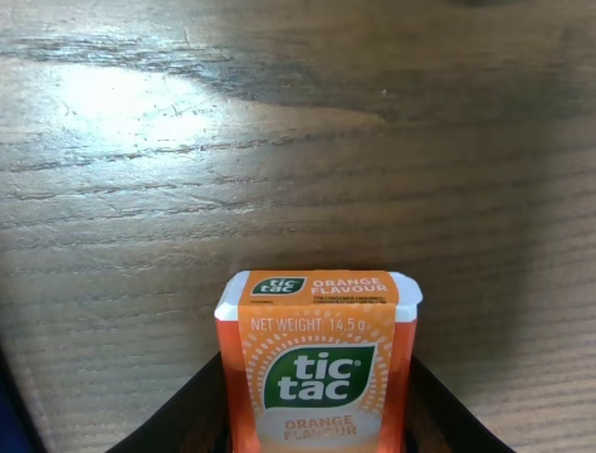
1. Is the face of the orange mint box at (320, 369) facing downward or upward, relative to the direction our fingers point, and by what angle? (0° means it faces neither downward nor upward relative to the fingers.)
up by 9°
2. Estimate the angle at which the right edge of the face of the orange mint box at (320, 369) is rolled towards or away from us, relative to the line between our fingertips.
away by 4°
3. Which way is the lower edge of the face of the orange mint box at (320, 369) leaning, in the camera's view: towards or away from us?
away
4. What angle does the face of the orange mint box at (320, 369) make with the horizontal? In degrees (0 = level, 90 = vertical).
5°
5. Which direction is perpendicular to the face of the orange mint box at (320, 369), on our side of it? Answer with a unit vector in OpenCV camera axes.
[-0.01, 0.30, -0.96]
